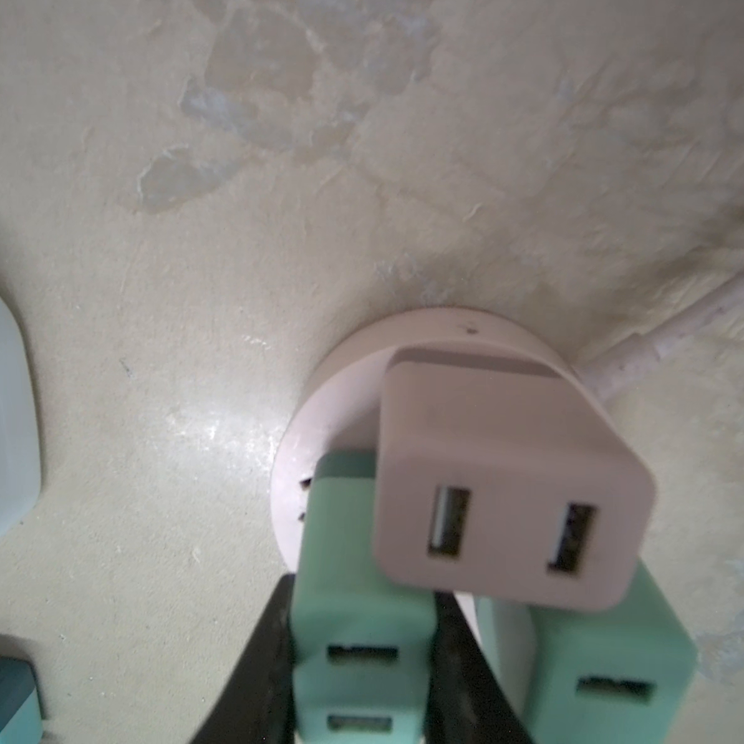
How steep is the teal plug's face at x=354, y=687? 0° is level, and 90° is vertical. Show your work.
Normal (right, down, forward): (-0.01, 0.36, -0.93)
Up: (-0.07, 0.36, -0.93)
Result: 4°.

